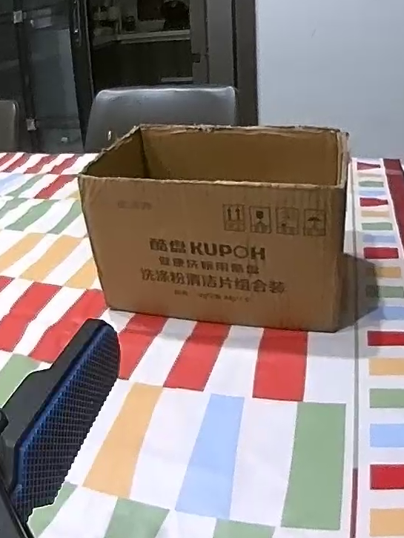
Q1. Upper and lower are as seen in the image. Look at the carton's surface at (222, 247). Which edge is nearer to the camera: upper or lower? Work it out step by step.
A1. Normal (right, down, forward): (-0.29, 0.58, -0.76)
Result: the upper edge

